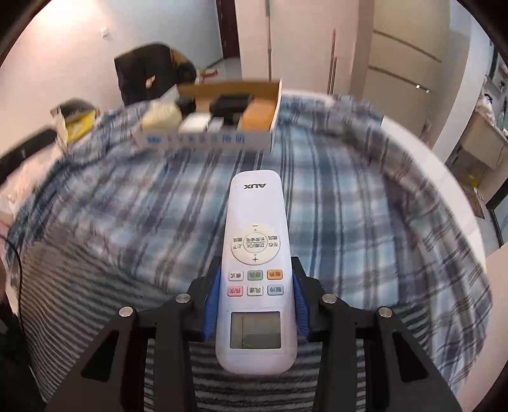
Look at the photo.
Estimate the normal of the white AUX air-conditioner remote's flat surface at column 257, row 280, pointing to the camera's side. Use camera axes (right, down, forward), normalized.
x=-0.09, y=-0.65, z=-0.76
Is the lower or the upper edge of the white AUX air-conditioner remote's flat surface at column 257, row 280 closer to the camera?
lower
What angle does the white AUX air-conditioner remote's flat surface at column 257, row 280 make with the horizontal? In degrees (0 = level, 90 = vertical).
5°
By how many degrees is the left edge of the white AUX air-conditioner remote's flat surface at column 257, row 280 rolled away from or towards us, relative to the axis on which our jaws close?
5° away
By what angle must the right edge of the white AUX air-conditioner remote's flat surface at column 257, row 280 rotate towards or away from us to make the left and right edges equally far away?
turn it 4° away from us
